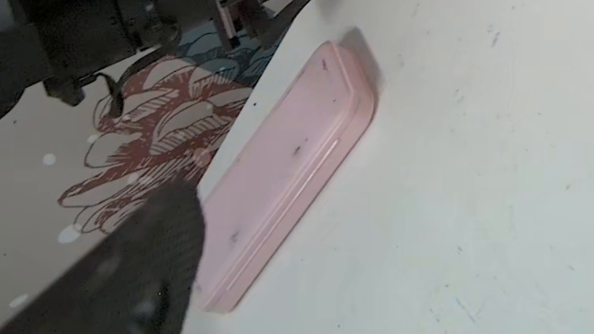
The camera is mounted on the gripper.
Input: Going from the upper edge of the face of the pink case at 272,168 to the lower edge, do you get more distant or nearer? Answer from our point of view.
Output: nearer
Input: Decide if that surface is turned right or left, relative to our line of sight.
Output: left
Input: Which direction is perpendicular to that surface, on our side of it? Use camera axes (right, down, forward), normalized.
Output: [-0.80, -0.25, -0.55]
